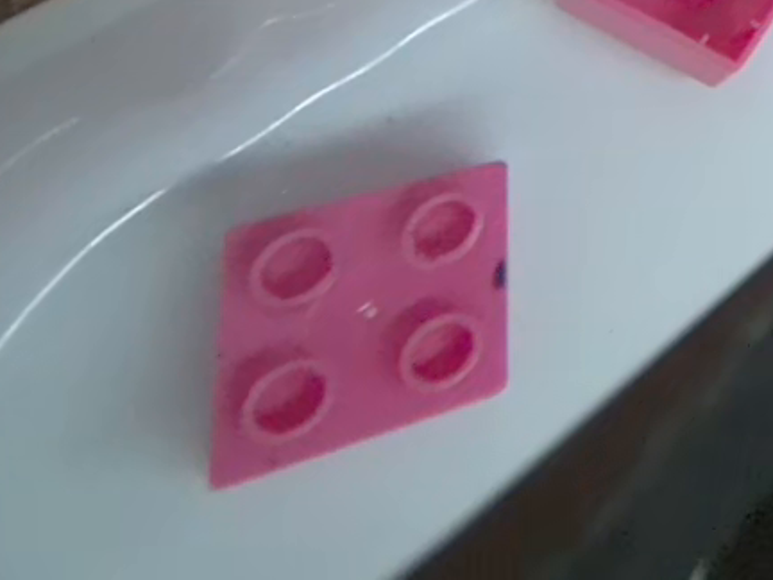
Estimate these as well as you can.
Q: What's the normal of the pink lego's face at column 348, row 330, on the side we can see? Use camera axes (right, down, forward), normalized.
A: [0.00, -0.10, -1.00]
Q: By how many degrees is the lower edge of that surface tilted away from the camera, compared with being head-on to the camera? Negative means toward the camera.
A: -5
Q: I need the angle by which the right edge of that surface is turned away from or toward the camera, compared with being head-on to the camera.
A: 1° toward
